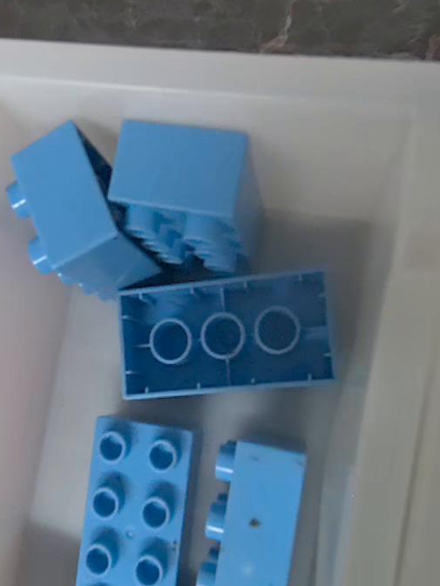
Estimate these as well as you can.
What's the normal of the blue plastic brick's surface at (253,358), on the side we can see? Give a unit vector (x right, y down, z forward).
x=-0.14, y=-0.15, z=-0.98
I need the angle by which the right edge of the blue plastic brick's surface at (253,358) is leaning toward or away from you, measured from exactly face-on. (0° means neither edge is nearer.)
Toward me by 5°
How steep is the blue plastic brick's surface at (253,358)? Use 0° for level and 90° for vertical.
1°
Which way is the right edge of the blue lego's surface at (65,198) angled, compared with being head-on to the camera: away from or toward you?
Toward me
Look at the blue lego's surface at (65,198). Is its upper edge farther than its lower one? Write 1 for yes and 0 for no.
1
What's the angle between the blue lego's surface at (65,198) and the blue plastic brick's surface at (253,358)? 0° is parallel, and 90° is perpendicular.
2°
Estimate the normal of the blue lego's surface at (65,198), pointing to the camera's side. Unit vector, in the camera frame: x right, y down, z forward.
x=-0.17, y=-0.13, z=-0.98
